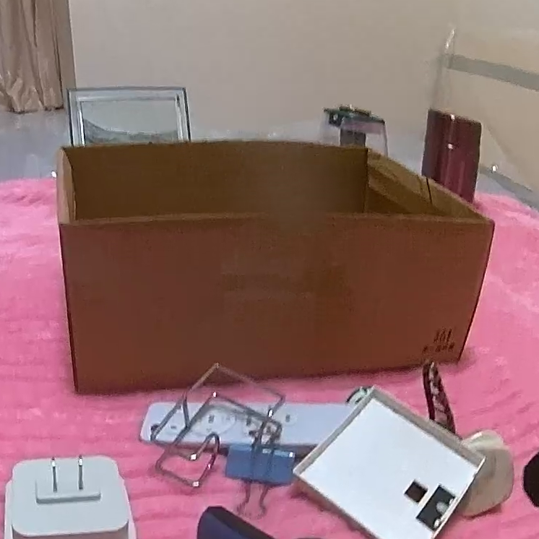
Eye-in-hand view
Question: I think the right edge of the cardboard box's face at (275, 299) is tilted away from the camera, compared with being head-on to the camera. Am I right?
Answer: Yes.

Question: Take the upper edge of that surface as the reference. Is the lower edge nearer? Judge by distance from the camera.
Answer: No.

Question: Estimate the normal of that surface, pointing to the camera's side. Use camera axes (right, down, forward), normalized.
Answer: (0.34, 0.42, -0.84)

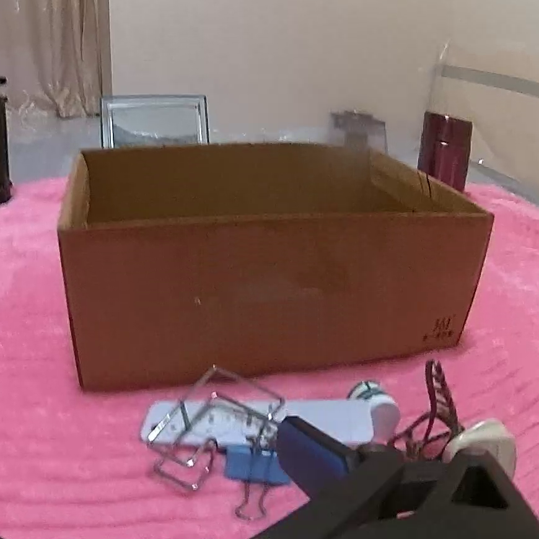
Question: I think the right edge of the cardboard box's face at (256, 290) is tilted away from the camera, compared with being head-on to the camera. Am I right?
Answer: Yes.

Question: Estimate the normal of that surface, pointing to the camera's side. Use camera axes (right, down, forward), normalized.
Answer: (0.31, 0.45, -0.83)

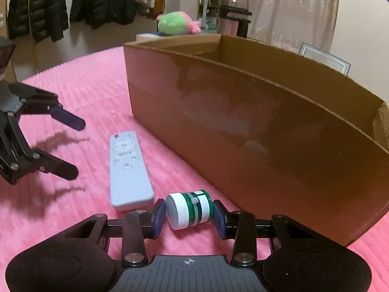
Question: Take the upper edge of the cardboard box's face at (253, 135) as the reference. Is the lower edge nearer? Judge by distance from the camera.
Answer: No.

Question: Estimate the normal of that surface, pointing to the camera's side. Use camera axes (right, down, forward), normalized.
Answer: (-0.75, 0.41, -0.52)

